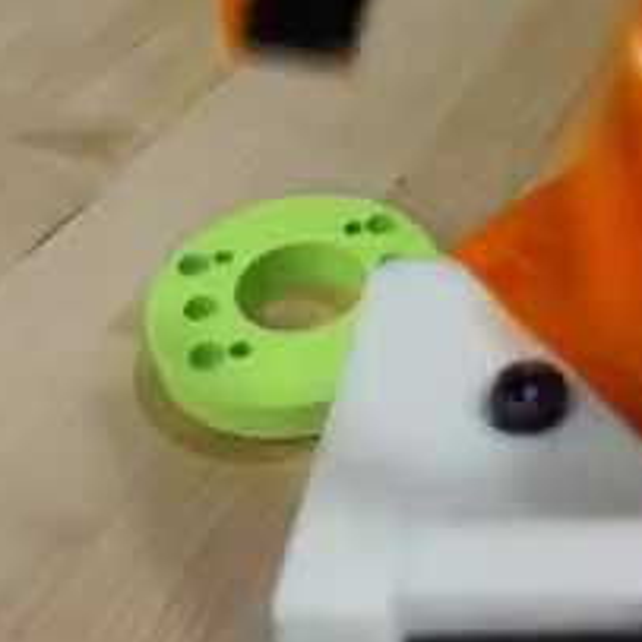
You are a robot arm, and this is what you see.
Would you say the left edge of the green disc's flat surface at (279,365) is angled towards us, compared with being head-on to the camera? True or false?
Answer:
False
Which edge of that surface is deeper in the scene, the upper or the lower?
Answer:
Upper
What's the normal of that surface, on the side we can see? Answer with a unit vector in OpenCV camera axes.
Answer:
[-0.12, -0.67, -0.74]
